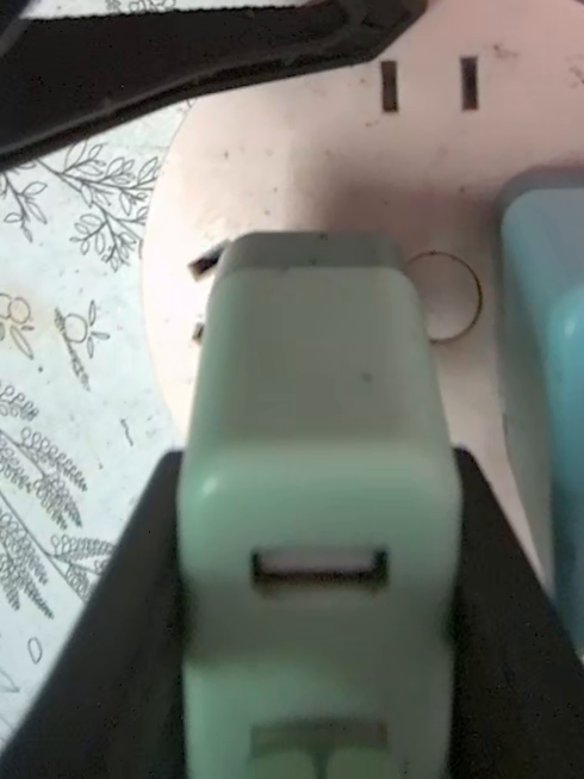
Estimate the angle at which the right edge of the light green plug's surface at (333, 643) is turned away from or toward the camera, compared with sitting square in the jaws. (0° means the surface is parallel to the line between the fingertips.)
Toward the camera by 1 degree.
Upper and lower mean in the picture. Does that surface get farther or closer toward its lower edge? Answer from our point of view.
Farther.
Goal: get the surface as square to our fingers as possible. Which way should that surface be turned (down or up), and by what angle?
Turn it down by 18 degrees.
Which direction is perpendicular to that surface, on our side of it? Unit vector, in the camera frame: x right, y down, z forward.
(-0.03, 0.51, -0.86)
